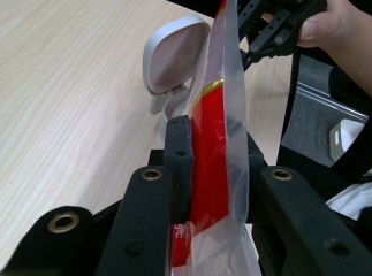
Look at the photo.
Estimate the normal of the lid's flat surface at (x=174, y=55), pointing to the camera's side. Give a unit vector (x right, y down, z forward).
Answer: (0.64, 0.71, -0.29)
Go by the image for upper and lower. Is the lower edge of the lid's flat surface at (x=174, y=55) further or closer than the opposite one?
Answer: further
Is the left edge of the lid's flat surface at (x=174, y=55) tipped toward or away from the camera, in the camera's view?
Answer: toward the camera
